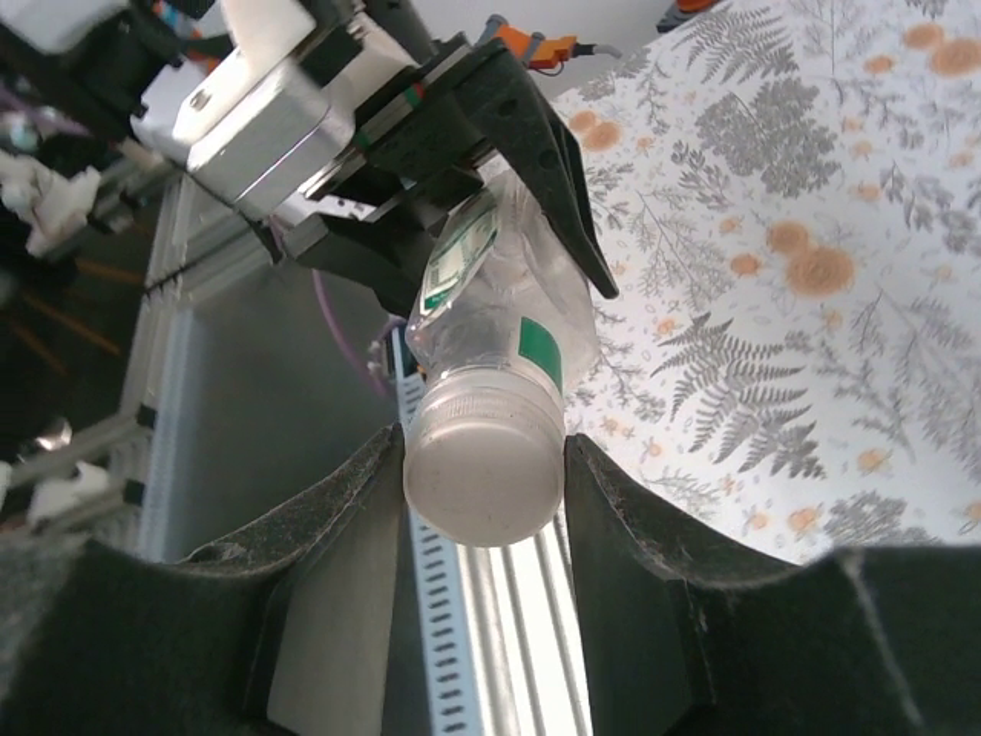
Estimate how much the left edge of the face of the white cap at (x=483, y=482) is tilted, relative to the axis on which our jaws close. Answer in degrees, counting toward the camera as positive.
-2
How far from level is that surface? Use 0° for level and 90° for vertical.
60 deg
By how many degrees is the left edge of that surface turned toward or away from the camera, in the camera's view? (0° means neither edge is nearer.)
away from the camera by 4 deg
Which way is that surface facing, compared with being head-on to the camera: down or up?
down
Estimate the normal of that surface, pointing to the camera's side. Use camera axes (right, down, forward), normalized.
x=-0.05, y=0.46, z=-0.89
